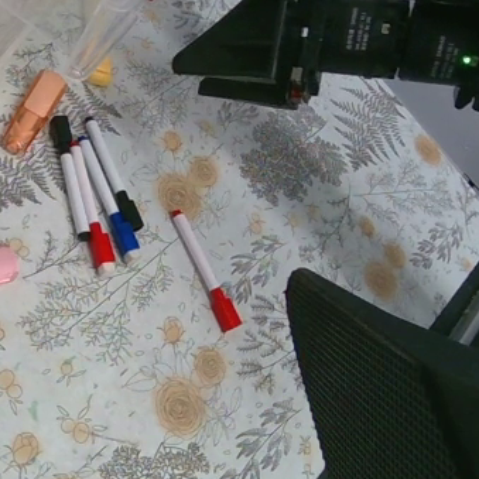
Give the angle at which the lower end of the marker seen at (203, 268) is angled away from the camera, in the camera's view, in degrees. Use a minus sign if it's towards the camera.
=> -8
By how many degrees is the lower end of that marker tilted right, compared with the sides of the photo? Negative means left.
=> 26
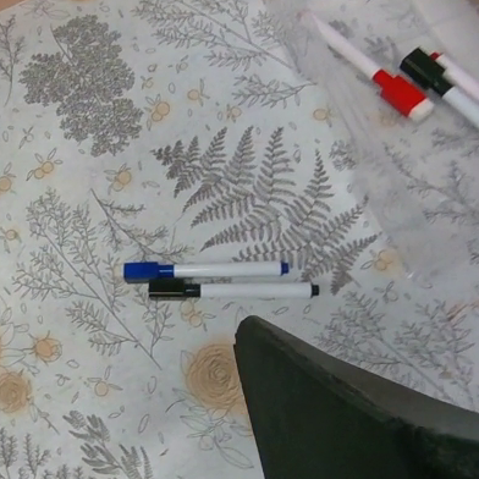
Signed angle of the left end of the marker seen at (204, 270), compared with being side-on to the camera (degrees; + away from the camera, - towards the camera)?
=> -1
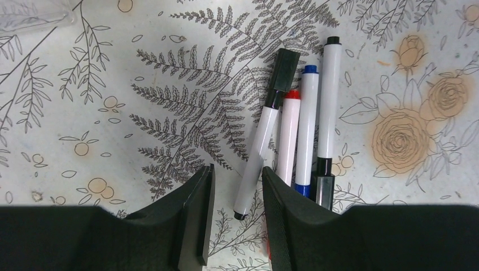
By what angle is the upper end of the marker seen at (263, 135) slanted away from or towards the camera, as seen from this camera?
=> towards by 10 deg
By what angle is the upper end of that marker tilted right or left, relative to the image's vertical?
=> right by 17 deg
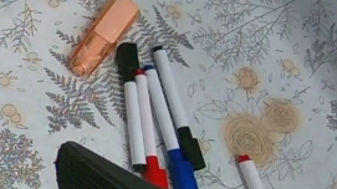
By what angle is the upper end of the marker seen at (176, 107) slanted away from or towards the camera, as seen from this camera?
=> away by 17 deg
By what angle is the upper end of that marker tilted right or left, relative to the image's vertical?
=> left by 18 deg
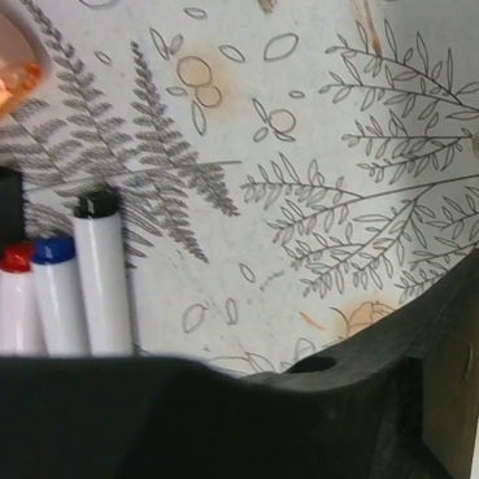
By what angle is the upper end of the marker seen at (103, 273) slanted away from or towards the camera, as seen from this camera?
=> towards by 32 deg
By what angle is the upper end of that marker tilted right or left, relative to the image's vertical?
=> left by 7 deg
